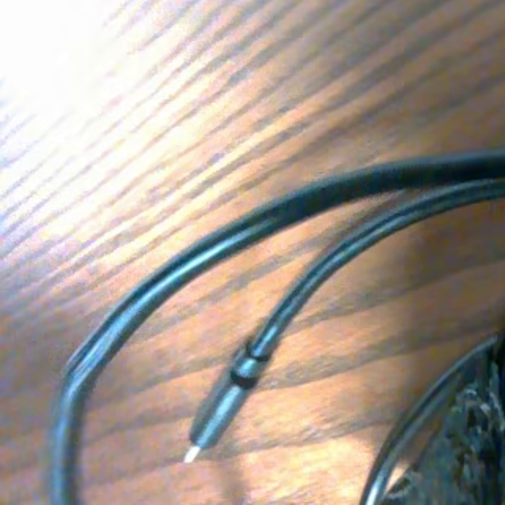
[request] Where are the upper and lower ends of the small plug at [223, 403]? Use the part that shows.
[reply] [256, 351] and [186, 461]
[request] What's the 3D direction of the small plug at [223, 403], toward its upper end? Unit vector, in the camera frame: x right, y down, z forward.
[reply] x=0.41, y=-0.75, z=-0.52
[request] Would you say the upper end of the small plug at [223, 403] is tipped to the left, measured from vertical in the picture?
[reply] nope
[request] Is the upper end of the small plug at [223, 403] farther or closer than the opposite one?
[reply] closer
